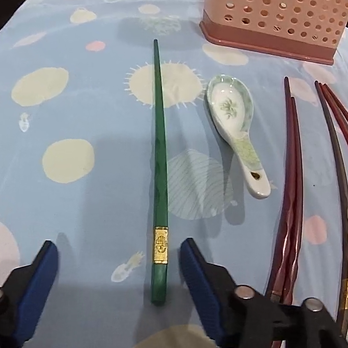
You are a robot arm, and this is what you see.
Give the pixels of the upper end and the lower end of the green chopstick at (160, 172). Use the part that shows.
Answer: (155, 39) and (157, 305)
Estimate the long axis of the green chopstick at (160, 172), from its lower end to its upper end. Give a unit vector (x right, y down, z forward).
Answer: x=-0.04, y=-0.84, z=0.55
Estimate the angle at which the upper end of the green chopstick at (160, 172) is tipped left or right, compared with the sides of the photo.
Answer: left by 1°
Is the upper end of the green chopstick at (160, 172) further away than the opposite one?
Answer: yes
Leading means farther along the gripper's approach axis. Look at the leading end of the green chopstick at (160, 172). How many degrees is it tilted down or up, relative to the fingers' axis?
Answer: up by 43°
